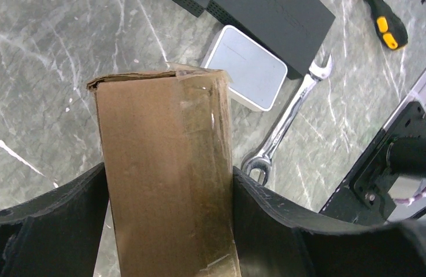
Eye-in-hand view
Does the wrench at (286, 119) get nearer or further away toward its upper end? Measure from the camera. Further away.
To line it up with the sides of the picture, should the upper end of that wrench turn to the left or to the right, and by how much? Turn it left by 33°.
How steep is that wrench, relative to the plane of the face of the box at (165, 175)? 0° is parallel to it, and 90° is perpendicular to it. 4°.
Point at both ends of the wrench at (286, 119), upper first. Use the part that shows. (328, 54) and (249, 176)
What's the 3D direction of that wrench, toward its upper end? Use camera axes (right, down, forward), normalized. x=0.55, y=-0.82, z=0.17
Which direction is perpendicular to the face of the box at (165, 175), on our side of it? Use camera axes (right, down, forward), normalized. x=0.29, y=0.07, z=-0.95
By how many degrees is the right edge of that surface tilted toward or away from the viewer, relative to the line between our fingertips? Away by 10°.
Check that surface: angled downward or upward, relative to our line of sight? Down.
